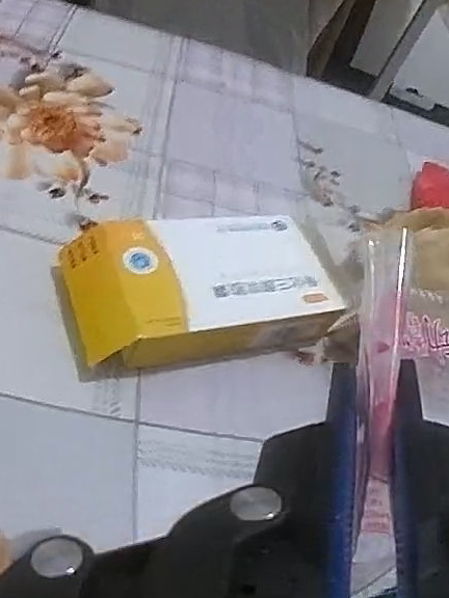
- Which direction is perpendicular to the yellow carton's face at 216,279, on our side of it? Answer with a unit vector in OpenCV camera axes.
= x=0.30, y=-0.60, z=-0.74
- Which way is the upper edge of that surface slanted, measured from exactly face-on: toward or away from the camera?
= away from the camera
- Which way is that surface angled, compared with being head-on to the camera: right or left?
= right
